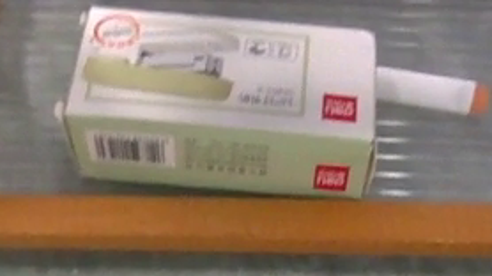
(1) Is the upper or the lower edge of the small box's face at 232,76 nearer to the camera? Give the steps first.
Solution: Normal (right, down, forward): x=0.02, y=-0.66, z=-0.75
Result: the lower edge
